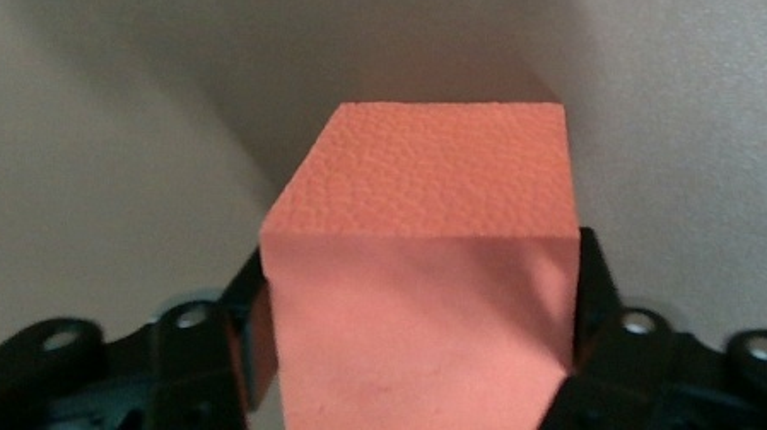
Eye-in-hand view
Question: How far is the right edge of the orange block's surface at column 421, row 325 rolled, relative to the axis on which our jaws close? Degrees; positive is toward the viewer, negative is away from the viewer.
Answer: 4

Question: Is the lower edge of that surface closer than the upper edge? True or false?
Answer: false

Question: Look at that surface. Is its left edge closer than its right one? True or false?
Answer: false

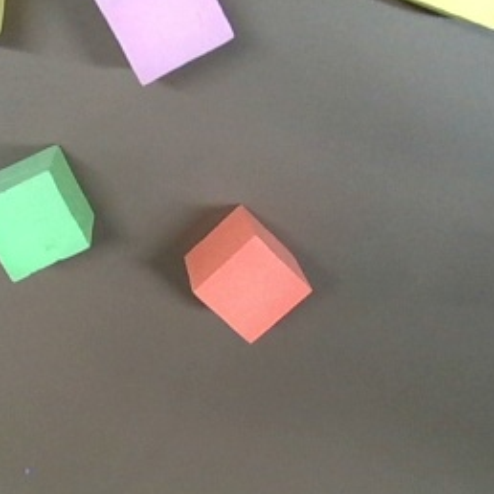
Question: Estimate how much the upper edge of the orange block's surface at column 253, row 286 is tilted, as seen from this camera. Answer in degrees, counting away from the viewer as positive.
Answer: -26

